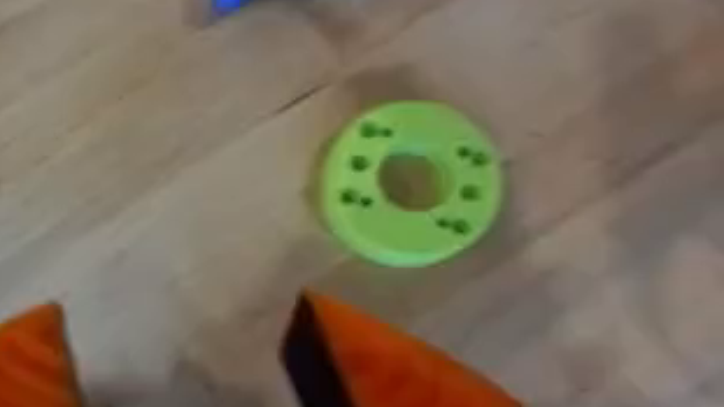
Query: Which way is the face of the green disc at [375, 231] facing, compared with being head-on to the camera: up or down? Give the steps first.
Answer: Normal (right, down, forward): [0.29, -0.34, -0.90]
Result: Up.
